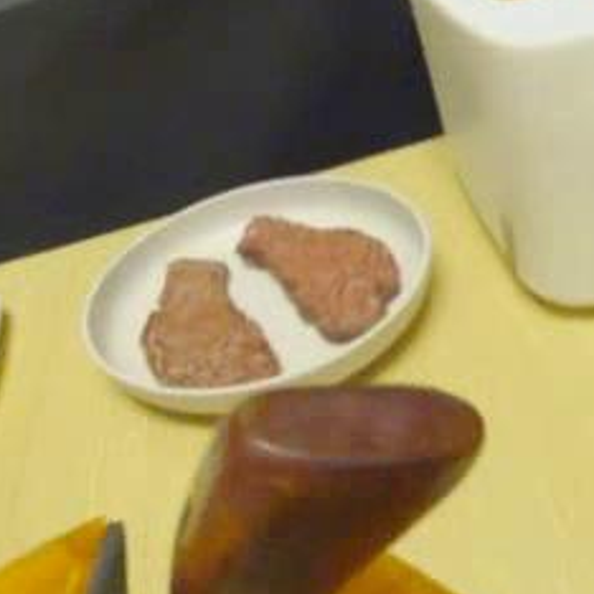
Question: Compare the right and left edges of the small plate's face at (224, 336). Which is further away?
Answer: the left edge

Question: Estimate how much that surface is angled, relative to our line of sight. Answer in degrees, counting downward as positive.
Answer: -48

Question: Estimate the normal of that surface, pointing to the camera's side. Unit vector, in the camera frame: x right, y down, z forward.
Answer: [-0.29, -0.73, -0.62]

